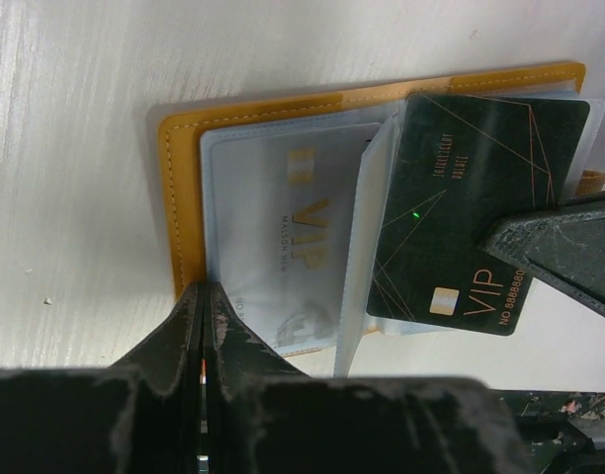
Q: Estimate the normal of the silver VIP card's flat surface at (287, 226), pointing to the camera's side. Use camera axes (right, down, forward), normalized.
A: x=0.42, y=0.41, z=-0.81
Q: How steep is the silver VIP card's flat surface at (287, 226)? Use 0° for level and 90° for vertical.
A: 2°
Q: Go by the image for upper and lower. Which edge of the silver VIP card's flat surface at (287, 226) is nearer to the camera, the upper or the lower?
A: upper
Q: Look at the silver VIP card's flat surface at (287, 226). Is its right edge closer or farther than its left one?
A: farther
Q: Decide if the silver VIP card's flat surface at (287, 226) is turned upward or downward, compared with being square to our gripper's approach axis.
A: up
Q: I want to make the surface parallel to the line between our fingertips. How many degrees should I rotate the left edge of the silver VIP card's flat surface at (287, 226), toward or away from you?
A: turn it 13° away from me
